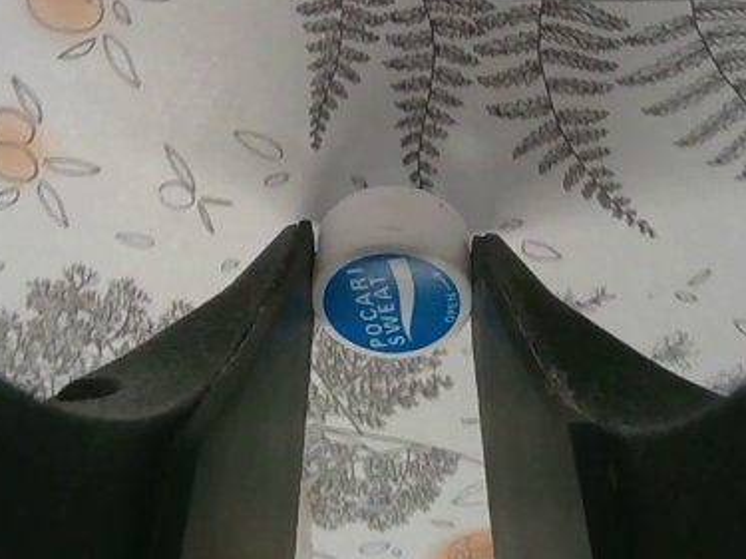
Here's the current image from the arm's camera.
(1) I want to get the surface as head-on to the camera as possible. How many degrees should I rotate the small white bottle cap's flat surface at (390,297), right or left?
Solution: turn it right by 2°
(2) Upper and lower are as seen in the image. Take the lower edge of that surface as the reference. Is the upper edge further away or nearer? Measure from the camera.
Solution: nearer
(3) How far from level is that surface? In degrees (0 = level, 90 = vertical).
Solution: 2°
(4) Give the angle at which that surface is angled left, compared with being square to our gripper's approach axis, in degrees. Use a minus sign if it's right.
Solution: 1
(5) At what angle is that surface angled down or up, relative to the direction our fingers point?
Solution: up by 20°
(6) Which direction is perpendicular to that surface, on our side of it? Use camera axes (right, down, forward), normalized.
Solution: x=-0.05, y=0.63, z=-0.77
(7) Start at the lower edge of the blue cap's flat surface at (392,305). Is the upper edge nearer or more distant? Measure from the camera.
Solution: nearer
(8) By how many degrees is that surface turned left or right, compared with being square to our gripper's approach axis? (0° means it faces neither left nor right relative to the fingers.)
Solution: left by 1°
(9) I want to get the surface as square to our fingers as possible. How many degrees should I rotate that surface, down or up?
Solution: turn it down by 19°
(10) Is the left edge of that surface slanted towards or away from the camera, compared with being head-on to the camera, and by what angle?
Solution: away by 2°
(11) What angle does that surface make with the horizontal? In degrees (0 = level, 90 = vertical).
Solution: 2°
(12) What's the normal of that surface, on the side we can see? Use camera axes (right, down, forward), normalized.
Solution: x=-0.04, y=0.64, z=-0.77
